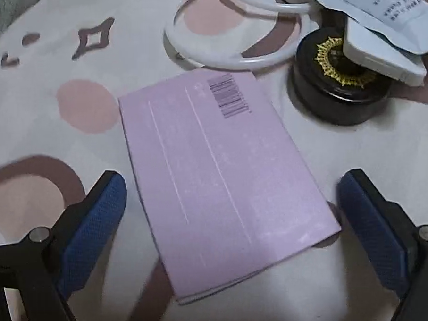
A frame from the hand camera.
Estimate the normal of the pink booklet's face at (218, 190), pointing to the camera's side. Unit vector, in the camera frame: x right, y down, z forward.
x=-0.12, y=-0.38, z=-0.92
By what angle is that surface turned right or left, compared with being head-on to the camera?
6 degrees left
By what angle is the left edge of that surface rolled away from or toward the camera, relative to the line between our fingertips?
5 degrees away from the camera
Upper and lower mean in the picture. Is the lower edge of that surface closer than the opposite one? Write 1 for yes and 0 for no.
1
